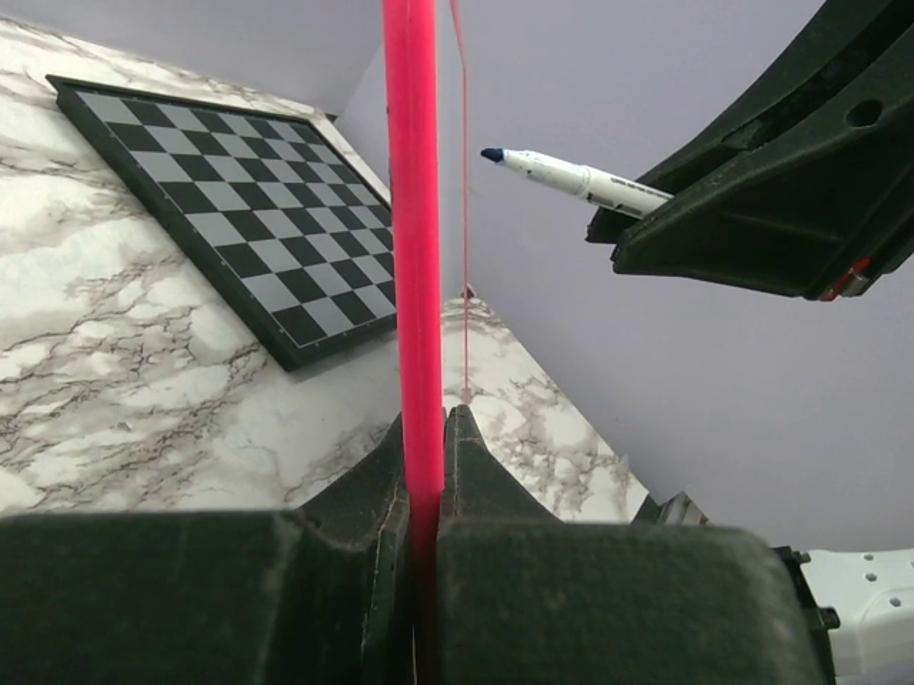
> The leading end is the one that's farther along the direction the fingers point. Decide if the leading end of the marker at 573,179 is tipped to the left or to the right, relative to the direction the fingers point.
right
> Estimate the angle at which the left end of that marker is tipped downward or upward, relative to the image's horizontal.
18 deg up
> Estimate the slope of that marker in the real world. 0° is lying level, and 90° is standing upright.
13 deg
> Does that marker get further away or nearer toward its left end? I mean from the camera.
nearer
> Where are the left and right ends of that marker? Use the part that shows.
482,150 and 666,209
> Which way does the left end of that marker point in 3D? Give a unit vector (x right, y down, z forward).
[-0.86, -0.09, -0.51]
